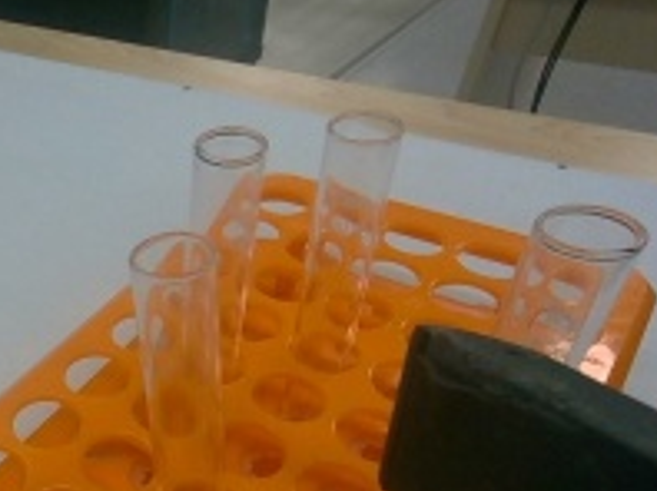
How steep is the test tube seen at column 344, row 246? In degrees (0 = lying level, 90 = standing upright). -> 83 degrees
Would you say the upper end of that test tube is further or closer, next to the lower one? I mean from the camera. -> closer
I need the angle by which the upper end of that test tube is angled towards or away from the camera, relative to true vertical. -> towards the camera by 5 degrees
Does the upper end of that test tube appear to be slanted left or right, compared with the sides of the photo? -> right
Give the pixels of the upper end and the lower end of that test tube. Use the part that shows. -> column 365, row 114 and column 323, row 369
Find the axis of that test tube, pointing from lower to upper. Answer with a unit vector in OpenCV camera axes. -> (0.08, -0.80, -0.60)
